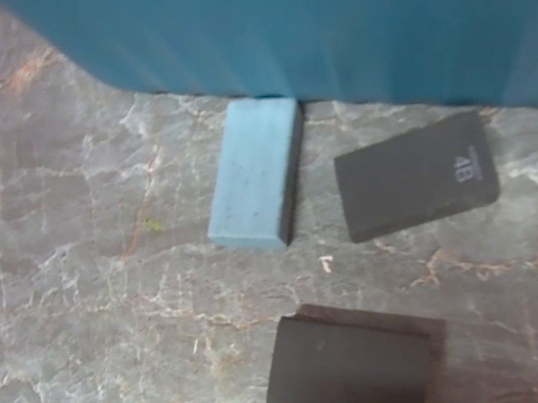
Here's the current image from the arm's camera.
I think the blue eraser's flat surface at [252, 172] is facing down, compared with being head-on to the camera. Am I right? Nope.
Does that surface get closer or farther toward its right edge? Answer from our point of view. Closer.
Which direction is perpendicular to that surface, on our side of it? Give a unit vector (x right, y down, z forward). (-0.39, -0.41, -0.82)
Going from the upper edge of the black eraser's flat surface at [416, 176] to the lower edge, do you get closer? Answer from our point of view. Yep.
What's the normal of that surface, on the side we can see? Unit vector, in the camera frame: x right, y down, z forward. (-0.40, -0.38, -0.84)
